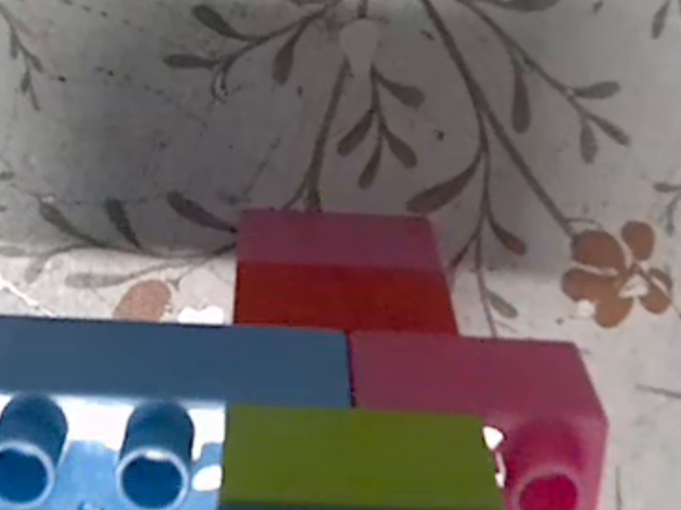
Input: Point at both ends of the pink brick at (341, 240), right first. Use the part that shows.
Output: (444, 244) and (237, 235)
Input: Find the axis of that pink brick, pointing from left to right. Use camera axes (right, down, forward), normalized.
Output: (1.00, 0.04, 0.08)
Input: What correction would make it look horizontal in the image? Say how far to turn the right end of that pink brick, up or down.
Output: turn it 2° up
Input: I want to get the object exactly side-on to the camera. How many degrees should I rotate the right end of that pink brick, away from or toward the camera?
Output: turn it 5° toward the camera
